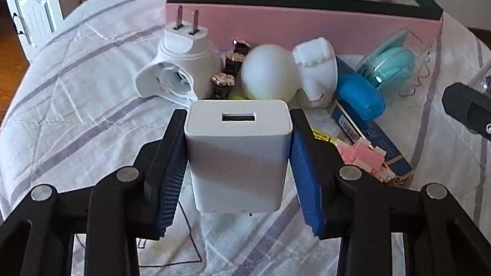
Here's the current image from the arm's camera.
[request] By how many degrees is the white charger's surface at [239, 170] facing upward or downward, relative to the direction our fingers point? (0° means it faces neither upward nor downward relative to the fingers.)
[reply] down by 3°
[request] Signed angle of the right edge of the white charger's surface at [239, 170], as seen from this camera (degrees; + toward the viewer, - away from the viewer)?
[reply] -2
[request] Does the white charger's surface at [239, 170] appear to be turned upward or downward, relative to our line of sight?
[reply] down
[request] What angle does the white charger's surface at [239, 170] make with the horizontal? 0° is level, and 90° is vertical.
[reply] 73°
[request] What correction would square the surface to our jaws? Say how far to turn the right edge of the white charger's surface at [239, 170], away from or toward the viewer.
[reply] 0°
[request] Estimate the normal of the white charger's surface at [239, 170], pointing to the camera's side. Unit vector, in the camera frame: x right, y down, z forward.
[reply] x=0.05, y=0.61, z=-0.79
